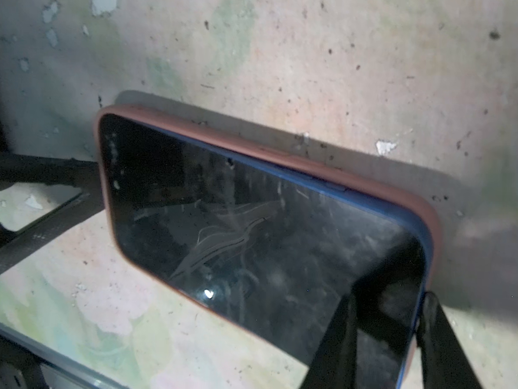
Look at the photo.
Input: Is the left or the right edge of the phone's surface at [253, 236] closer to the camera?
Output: right
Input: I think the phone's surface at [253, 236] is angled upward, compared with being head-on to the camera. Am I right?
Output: no
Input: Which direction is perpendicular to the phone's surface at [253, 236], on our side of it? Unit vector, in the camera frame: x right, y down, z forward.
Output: (-0.64, 0.37, -0.67)
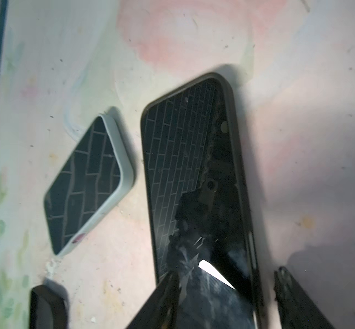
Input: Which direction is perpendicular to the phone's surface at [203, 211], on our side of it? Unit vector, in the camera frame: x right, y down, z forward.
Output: (-0.66, -0.05, -0.75)
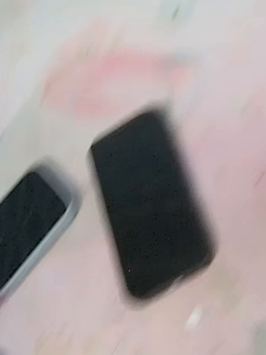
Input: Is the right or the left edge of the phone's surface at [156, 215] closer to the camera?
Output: right
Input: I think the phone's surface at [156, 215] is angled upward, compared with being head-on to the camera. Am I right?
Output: yes
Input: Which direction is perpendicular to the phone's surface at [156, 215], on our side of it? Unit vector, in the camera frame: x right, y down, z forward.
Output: (-0.46, -0.41, -0.79)
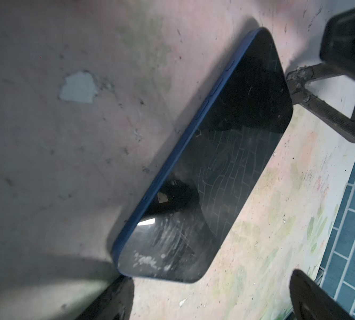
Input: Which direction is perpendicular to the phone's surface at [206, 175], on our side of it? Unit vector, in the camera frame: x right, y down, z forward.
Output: (0.51, 0.23, -0.83)
